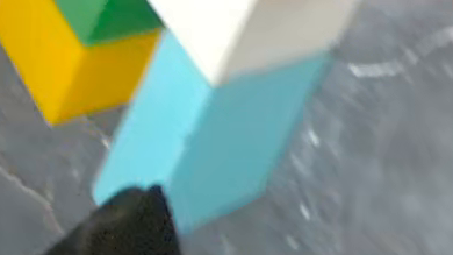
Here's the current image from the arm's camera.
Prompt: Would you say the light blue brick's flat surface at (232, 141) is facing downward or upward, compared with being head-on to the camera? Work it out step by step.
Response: Normal (right, down, forward): x=0.58, y=0.68, z=-0.45
Result: down

